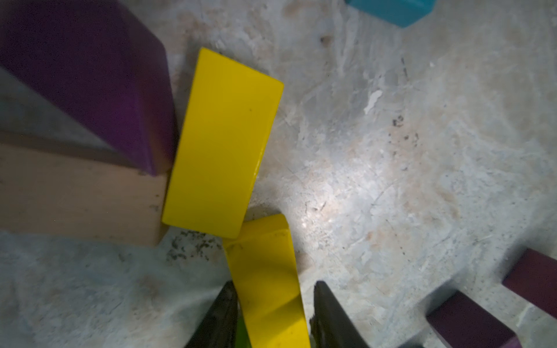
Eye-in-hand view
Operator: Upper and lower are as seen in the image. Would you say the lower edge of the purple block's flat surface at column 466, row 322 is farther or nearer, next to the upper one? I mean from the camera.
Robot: nearer
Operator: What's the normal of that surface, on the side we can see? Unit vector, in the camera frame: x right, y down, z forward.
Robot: (-0.58, -0.74, -0.34)
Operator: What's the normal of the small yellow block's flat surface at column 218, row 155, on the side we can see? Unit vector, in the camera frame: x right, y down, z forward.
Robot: (0.18, 0.25, -0.95)
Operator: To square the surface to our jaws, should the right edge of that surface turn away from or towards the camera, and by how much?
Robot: turn it 9° towards the camera
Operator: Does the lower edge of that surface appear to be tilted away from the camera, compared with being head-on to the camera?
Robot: yes
